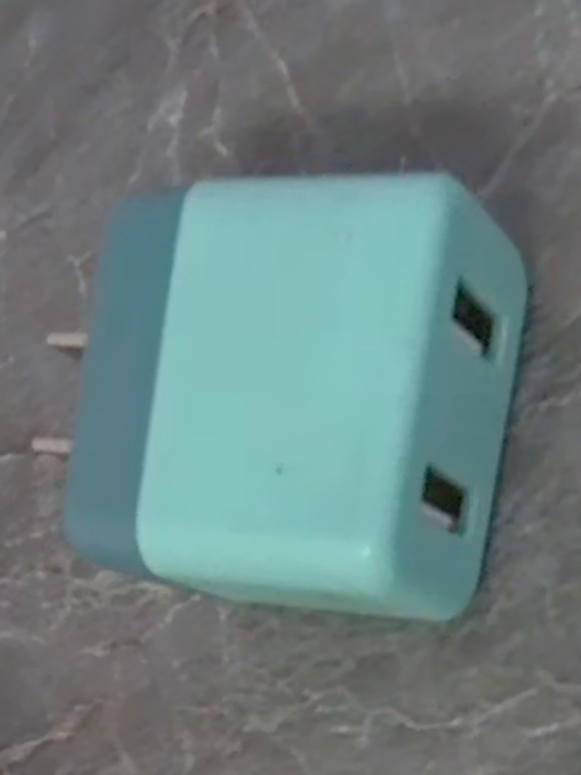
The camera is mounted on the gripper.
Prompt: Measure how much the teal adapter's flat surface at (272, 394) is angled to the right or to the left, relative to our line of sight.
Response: left by 32°

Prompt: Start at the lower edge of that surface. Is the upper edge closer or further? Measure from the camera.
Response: further

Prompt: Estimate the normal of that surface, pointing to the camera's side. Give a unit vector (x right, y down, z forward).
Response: x=-0.49, y=-0.28, z=-0.83

